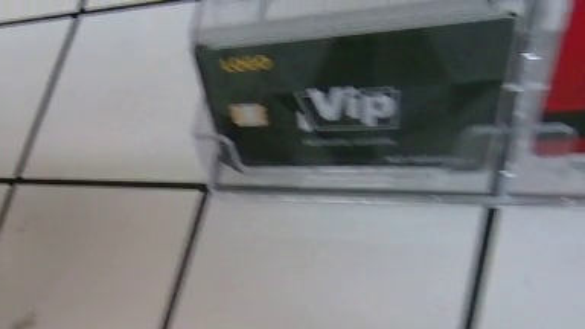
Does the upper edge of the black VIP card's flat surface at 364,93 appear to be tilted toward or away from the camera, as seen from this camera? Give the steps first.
Normal (right, down, forward): x=-0.20, y=0.68, z=-0.70
Result: toward
